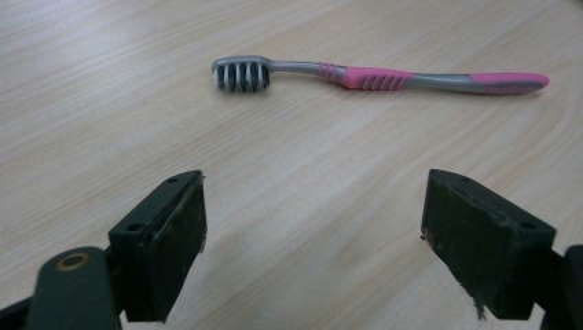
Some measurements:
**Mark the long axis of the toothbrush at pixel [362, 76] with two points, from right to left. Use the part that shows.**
[546, 89] and [212, 66]

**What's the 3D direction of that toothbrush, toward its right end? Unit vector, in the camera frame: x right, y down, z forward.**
(1.00, 0.06, 0.03)

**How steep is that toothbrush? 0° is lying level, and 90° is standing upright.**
0 deg

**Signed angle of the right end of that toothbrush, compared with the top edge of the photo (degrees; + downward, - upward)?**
4

